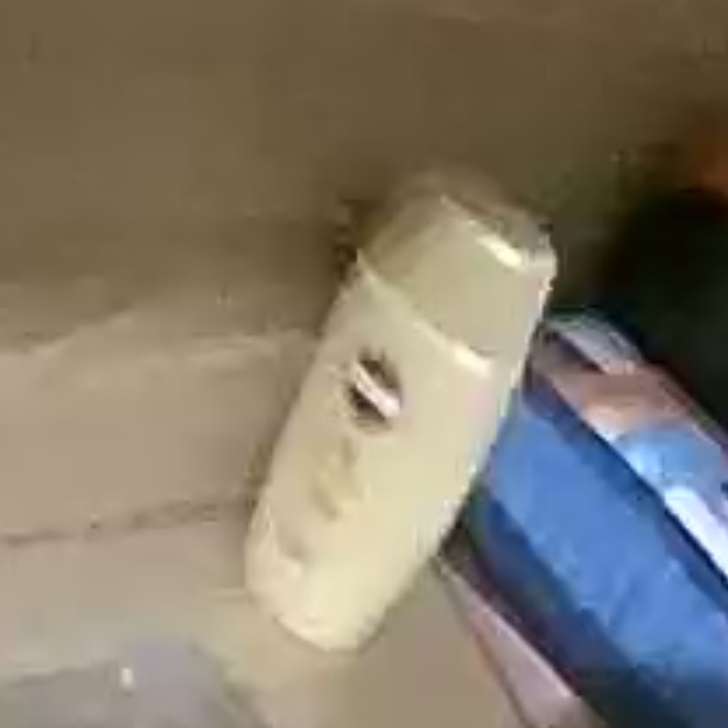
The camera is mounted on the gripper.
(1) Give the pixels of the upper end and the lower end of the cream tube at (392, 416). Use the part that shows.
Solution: (489, 186) and (285, 642)
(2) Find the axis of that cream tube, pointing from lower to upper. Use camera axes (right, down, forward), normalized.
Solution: (0.39, -0.82, -0.41)
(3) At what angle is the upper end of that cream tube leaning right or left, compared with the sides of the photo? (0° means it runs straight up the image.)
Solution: 24 degrees right.
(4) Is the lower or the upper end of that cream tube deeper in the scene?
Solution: Lower.
